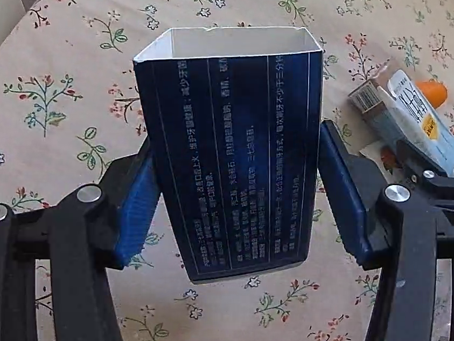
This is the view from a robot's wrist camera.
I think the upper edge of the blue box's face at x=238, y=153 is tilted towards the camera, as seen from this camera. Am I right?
Yes
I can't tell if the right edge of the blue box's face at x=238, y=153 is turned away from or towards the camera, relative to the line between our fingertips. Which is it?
Away
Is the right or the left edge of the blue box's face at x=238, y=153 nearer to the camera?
Left
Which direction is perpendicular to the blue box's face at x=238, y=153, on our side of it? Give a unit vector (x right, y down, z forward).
(0.14, 0.55, -0.82)
